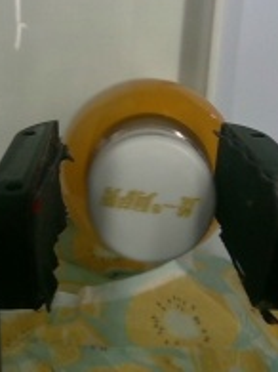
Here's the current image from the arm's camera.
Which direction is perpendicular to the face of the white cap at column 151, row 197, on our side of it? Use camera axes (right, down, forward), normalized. (0.06, 0.28, -0.96)
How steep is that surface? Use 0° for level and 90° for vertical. 7 deg
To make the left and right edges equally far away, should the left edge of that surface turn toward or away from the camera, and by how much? turn it 5 deg away from the camera
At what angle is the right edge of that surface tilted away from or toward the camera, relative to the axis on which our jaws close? 2 deg toward the camera
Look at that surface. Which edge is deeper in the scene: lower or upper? the lower edge
